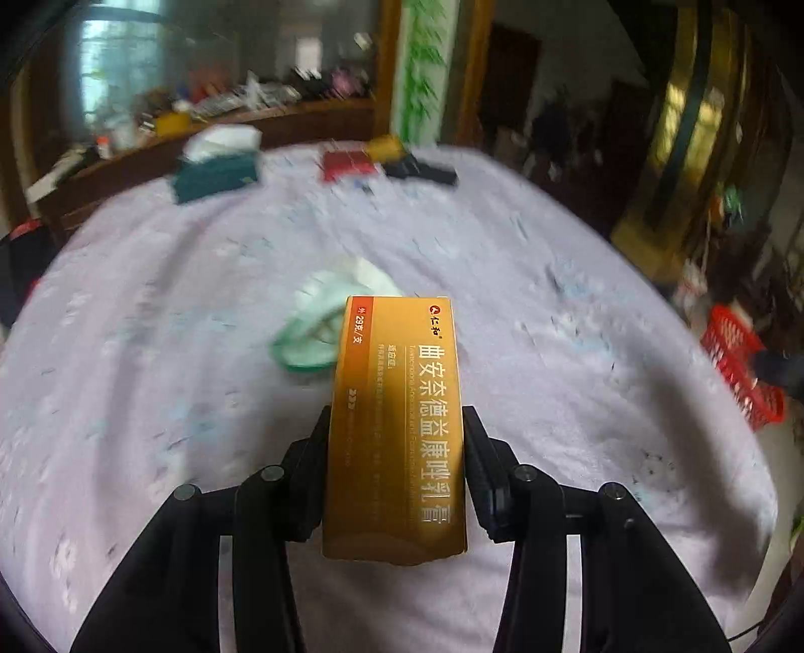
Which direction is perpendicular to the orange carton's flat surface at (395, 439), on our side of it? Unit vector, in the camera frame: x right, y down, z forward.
[0.05, -0.61, -0.79]
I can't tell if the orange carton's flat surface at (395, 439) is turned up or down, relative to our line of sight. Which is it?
up
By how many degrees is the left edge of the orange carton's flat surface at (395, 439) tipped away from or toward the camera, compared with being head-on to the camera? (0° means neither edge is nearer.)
2 degrees toward
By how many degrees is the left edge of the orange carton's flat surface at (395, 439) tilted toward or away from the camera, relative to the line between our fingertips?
2 degrees toward
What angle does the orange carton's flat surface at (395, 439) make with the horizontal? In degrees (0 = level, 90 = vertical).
6 degrees
